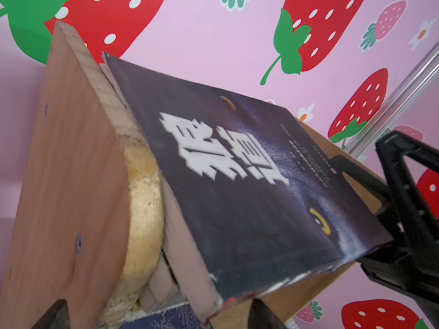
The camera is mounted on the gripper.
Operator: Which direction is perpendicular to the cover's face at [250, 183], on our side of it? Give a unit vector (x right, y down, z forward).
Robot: (0.55, -0.68, -0.49)
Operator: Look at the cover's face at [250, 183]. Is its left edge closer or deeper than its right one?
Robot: closer
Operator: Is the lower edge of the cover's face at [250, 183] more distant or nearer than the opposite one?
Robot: nearer
